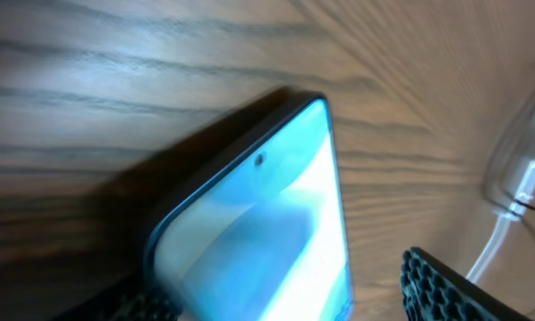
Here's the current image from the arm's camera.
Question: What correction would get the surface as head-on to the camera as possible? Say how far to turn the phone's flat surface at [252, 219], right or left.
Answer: Turn it left by 45°.

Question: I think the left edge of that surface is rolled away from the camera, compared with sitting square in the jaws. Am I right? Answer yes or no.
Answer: No.

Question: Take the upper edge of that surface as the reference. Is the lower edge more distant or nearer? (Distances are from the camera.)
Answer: More distant.

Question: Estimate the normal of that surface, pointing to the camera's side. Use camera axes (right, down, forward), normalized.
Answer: x=0.69, y=0.23, z=-0.69

